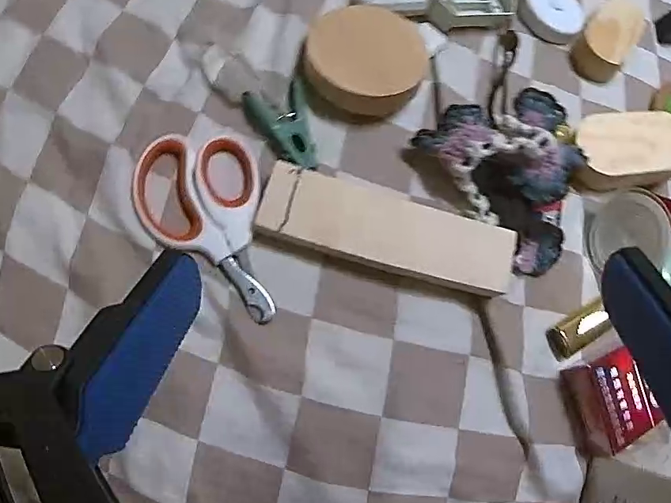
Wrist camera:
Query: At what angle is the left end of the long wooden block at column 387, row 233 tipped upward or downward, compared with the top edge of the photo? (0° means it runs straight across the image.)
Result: 17° up
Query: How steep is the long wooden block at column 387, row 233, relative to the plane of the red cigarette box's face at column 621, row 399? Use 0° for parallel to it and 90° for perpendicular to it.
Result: 1°
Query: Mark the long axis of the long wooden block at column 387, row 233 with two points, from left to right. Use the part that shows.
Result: column 263, row 192 and column 512, row 269
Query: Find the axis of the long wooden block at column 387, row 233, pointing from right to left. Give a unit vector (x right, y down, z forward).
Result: x=-0.95, y=-0.30, z=-0.07
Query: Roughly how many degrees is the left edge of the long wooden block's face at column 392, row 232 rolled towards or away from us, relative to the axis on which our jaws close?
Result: 13° towards
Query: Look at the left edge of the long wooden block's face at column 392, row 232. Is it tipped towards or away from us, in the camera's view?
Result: towards
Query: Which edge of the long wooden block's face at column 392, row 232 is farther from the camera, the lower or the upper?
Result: upper
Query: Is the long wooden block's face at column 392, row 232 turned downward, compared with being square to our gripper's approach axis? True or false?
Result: false
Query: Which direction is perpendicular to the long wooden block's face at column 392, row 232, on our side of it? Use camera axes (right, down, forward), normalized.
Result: x=0.13, y=-0.19, z=-0.97
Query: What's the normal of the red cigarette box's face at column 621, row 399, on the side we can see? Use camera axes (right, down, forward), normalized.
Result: x=0.12, y=-0.20, z=-0.97
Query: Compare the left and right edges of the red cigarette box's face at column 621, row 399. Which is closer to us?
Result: left
